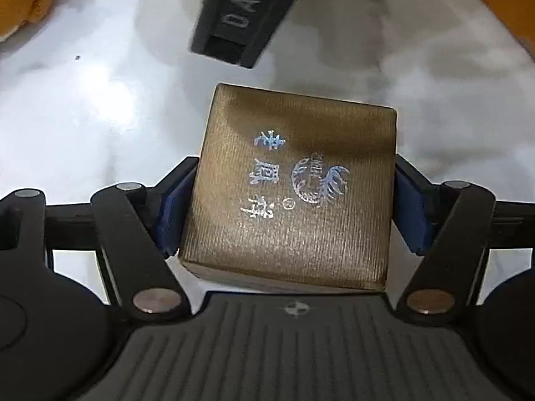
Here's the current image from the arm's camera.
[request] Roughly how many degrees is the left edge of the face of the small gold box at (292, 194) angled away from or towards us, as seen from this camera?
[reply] 0 deg
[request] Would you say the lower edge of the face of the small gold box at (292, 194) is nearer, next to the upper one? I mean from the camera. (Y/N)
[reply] Y
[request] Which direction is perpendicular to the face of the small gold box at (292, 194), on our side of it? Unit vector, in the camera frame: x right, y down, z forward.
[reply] (-0.05, -0.25, -0.97)
